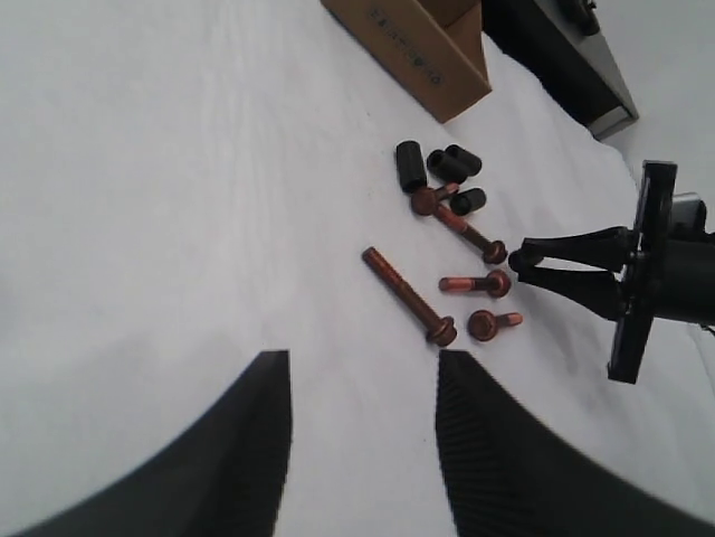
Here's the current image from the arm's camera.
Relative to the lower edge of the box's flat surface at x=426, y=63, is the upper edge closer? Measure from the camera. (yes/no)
yes
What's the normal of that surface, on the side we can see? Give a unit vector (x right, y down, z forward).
[-0.04, 0.82, -0.57]
